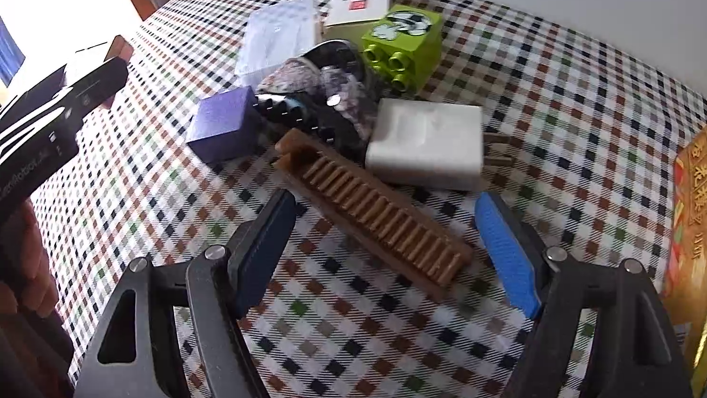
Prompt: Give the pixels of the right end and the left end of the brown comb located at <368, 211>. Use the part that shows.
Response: <460, 275> and <280, 139>

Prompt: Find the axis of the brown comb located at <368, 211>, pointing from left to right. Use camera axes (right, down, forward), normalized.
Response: [0.73, 0.58, -0.36]

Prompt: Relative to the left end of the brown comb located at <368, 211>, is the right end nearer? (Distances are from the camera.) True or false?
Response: True.

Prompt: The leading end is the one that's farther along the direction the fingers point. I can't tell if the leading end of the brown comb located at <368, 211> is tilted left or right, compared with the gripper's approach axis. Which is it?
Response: Left.

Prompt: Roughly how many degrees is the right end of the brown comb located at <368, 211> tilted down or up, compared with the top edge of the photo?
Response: 37° down.

